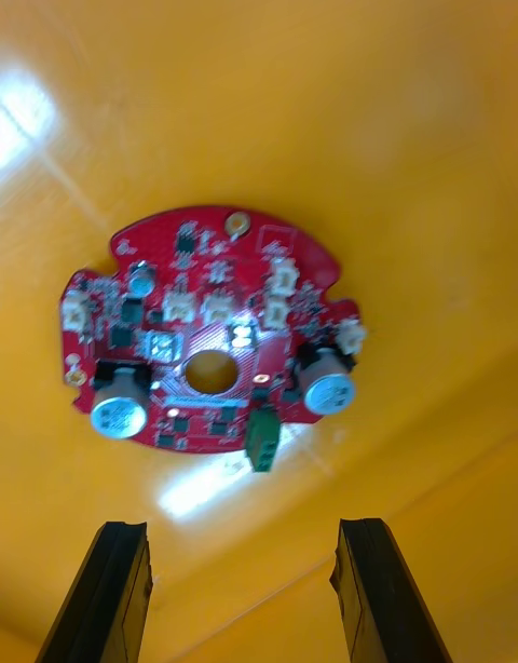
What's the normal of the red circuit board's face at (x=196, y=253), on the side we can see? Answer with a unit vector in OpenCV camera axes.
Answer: x=0.14, y=0.50, z=-0.86
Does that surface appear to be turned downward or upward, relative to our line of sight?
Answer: Down.
